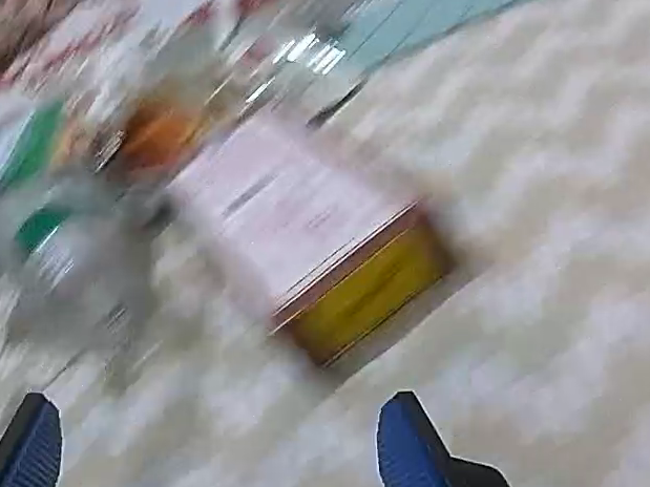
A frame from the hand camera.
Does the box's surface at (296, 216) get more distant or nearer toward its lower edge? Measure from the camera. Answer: Nearer
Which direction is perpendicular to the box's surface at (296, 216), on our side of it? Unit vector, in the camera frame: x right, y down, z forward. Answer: [-0.42, -0.67, -0.61]
